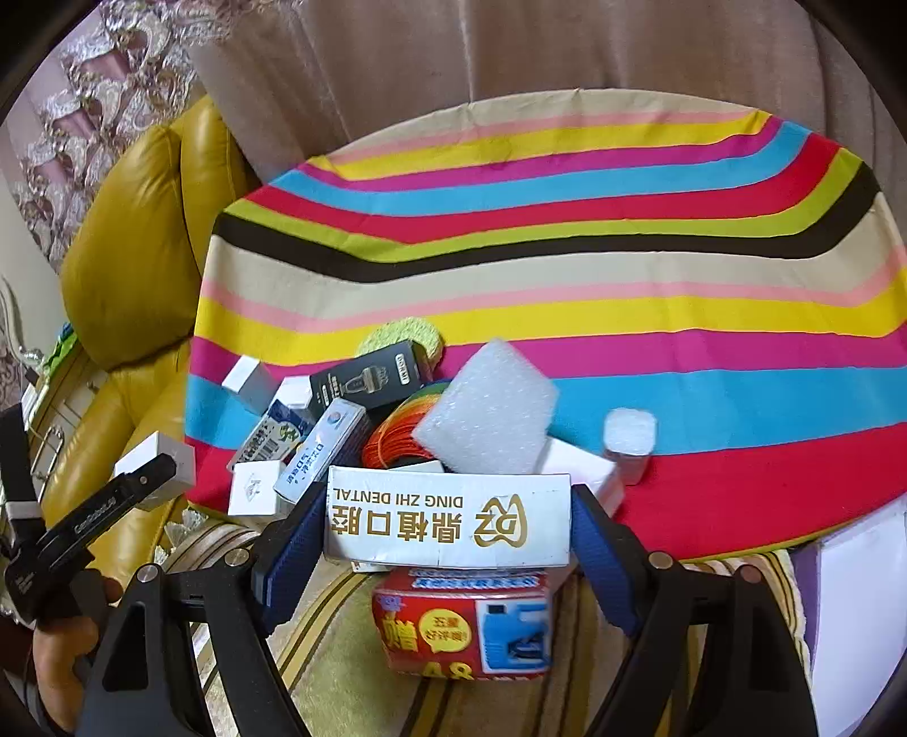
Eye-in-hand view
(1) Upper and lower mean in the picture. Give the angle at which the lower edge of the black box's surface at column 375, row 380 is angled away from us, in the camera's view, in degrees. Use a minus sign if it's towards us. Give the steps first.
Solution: Normal (right, down, forward): x=-0.23, y=-0.22, z=-0.95
Result: -12
